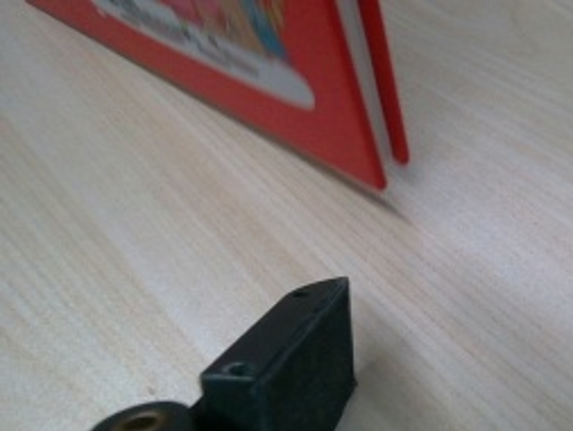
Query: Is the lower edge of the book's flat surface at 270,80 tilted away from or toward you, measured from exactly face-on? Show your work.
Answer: Normal (right, down, forward): x=-0.73, y=0.61, z=-0.32
Result: away
